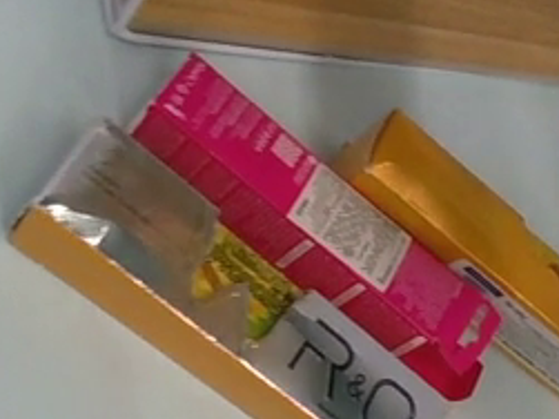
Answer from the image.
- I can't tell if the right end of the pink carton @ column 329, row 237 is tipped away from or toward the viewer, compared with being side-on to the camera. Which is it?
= away
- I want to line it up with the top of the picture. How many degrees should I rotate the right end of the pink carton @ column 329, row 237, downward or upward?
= turn it 39° up
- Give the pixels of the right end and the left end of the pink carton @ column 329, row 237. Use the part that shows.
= column 491, row 367 and column 156, row 99
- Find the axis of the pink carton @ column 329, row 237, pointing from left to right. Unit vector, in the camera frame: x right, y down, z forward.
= (0.78, 0.61, 0.15)
